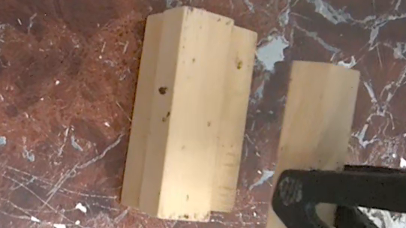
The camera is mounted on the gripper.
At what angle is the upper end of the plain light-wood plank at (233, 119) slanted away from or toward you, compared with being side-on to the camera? 4° away
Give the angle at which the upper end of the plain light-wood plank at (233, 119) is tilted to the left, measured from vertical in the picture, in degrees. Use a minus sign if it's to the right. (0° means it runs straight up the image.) -7
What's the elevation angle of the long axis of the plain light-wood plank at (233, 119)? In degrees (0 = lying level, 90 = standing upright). 1°
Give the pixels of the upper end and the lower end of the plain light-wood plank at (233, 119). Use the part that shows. (244, 26) and (222, 211)
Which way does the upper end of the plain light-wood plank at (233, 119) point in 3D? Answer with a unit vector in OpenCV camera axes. (0.13, -0.99, 0.07)
